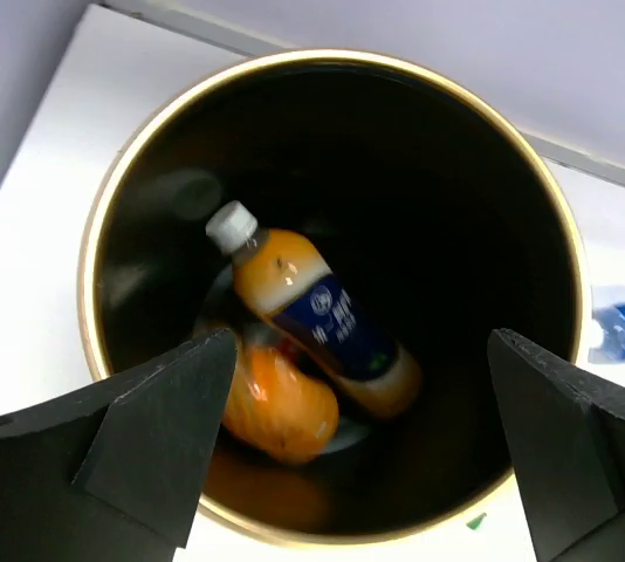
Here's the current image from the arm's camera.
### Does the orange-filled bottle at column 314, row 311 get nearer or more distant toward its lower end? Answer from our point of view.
more distant

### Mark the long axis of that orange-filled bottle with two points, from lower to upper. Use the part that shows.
column 408, row 406 and column 217, row 212

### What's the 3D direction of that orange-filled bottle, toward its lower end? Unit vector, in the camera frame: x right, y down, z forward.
(0.69, 0.72, 0.14)

